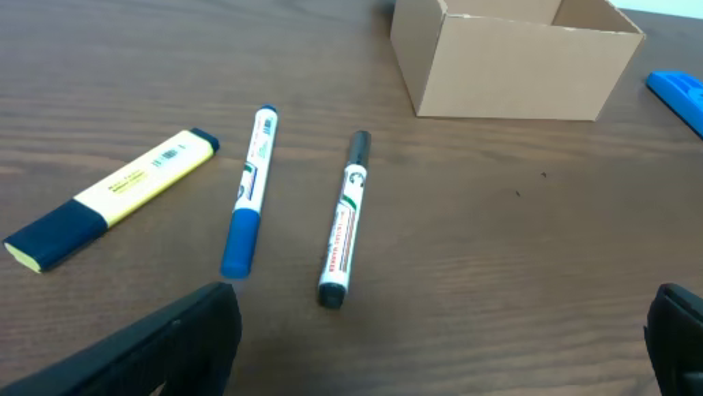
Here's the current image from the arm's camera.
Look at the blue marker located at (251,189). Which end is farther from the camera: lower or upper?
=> upper
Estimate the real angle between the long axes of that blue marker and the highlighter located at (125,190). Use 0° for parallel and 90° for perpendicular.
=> 32°
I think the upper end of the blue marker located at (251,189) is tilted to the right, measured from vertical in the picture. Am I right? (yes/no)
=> yes
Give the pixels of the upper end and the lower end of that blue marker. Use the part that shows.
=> (268,105) and (234,278)
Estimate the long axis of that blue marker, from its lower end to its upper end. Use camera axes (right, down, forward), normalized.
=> [-0.01, -0.78, 0.62]
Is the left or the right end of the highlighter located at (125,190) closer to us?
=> left
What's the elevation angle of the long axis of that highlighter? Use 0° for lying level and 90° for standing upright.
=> 0°
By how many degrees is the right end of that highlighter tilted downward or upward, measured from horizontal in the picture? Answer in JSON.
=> {"direction": "up", "degrees": 33}
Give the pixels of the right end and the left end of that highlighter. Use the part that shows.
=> (211,134) and (17,260)
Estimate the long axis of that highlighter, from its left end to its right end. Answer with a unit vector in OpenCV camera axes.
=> [0.52, -0.61, 0.60]
